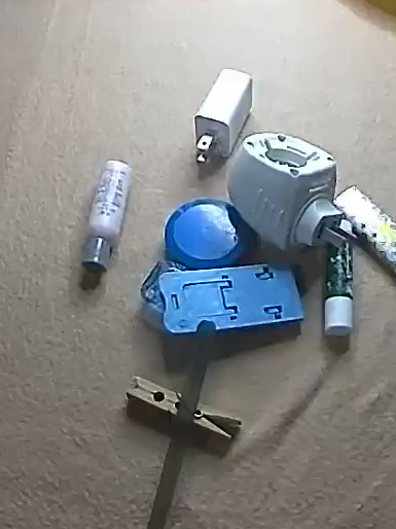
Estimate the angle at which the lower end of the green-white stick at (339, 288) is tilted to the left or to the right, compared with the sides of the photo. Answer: 1° left.
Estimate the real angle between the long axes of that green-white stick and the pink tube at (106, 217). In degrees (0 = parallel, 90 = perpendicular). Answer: 6°.
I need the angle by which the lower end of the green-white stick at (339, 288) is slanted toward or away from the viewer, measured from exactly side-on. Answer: 26° toward.
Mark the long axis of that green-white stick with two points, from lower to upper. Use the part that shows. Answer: (337, 337) and (340, 240)
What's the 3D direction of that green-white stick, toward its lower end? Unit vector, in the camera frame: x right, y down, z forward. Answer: [-0.14, 0.88, -0.46]
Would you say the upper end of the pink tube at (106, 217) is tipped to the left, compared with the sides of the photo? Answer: No.
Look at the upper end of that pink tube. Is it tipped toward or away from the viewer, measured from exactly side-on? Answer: Away.
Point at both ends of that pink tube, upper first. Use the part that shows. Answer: (118, 160) and (94, 274)
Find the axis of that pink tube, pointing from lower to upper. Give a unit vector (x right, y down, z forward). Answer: [0.12, -0.92, 0.37]
